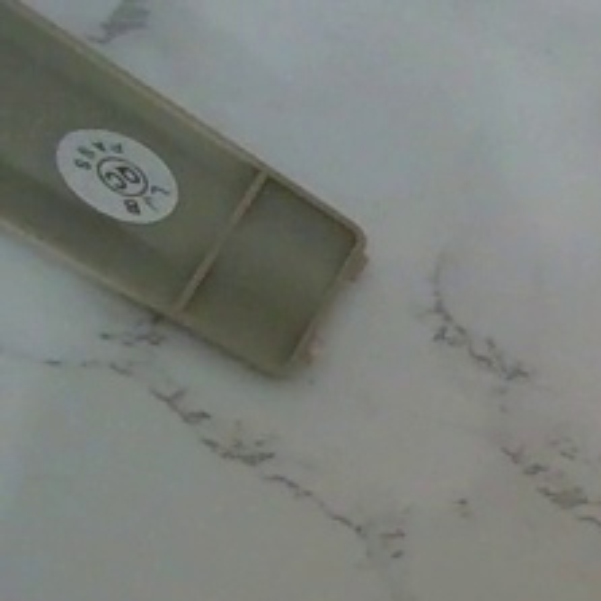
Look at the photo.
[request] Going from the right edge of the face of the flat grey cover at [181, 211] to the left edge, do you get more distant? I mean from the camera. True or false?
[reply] False.
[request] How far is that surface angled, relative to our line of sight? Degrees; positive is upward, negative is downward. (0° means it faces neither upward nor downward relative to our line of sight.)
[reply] 27
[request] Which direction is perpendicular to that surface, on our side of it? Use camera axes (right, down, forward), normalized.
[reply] [0.27, -0.40, -0.88]
